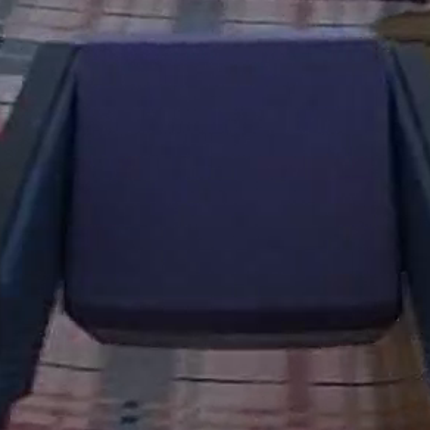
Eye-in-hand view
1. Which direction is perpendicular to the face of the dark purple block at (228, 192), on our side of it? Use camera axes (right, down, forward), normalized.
(-0.03, -0.25, -0.97)
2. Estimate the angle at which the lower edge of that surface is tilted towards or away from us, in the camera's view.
16° towards us.
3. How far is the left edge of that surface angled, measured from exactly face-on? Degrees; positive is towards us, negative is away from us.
-1
